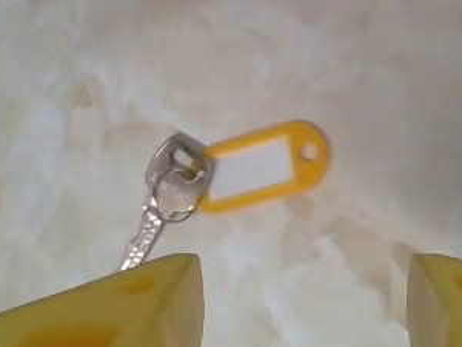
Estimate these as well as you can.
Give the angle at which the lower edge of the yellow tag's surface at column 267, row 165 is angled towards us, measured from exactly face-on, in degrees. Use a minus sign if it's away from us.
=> 7
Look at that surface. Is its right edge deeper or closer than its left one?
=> Closer
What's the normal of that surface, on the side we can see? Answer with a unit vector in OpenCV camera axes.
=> (-0.46, -0.10, -0.88)
